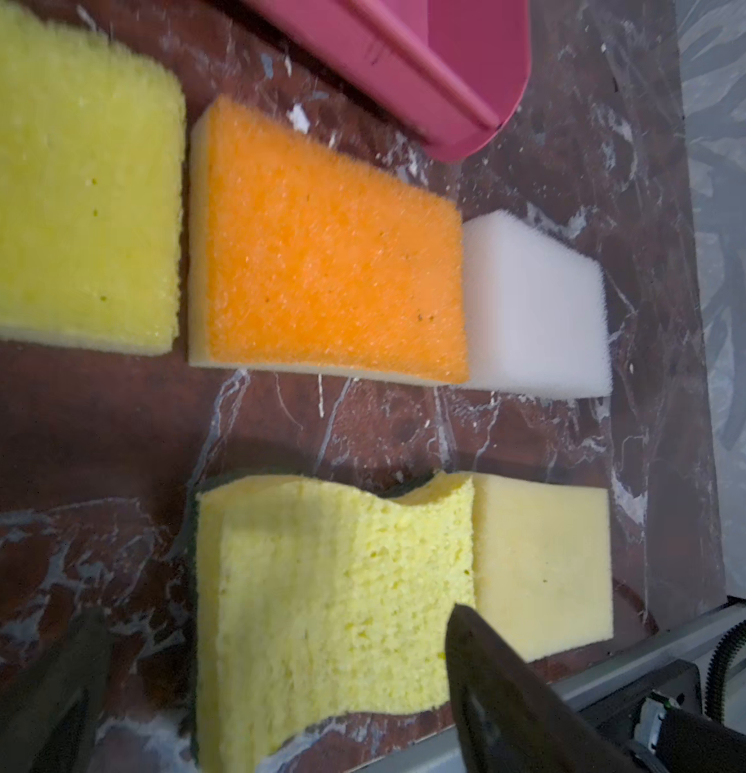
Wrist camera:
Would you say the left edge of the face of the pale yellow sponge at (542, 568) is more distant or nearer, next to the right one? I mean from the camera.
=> nearer
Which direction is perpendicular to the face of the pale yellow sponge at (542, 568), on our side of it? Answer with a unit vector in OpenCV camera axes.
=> x=0.72, y=-0.09, z=-0.69
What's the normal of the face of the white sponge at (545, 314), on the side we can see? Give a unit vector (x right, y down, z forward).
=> x=0.71, y=-0.08, z=-0.70
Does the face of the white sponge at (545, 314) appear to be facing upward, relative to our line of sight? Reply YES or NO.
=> YES
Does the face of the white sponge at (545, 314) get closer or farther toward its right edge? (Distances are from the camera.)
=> farther
